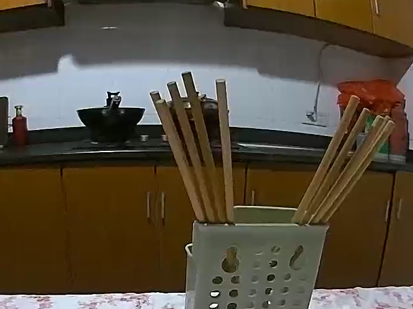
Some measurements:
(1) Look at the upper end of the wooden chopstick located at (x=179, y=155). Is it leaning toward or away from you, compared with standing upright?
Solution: Toward
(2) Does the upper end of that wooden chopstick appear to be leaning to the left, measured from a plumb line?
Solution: Yes
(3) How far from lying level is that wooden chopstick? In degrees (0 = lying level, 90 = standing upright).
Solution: 60°
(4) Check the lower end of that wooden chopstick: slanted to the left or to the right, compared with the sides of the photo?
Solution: Right
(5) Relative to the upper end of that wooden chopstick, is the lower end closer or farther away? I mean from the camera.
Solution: Farther away
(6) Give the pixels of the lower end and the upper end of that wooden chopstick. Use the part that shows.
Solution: (x=202, y=222) and (x=155, y=90)
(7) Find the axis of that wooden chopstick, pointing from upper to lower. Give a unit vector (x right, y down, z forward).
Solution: x=0.25, y=0.86, z=0.45
